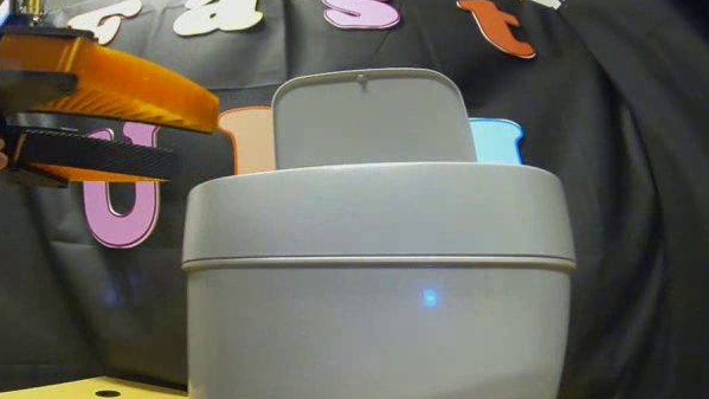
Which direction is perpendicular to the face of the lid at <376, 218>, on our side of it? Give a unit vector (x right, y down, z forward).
x=0.02, y=-0.25, z=-0.97
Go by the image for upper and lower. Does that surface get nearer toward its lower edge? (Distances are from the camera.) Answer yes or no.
yes
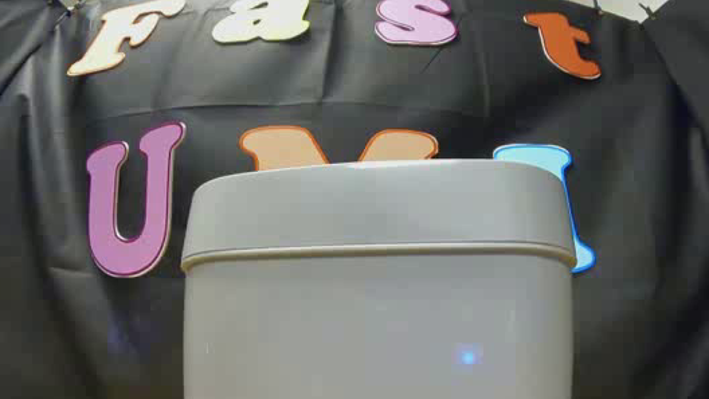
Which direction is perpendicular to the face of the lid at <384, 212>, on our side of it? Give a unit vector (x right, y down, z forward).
x=-0.10, y=-0.37, z=-0.92
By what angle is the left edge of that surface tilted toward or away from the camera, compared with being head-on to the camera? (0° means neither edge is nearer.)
2° away
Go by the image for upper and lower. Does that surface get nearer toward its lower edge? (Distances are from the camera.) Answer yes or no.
yes
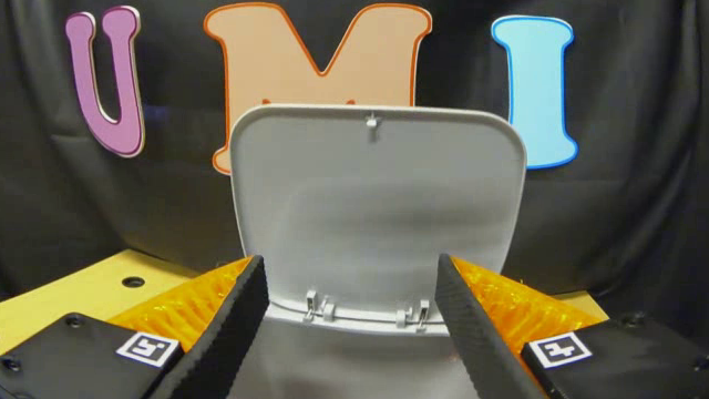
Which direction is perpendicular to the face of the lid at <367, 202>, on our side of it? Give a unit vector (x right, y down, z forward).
x=-0.21, y=0.48, z=-0.85
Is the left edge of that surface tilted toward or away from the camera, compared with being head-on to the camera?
away
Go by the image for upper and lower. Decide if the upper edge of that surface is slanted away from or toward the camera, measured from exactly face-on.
toward
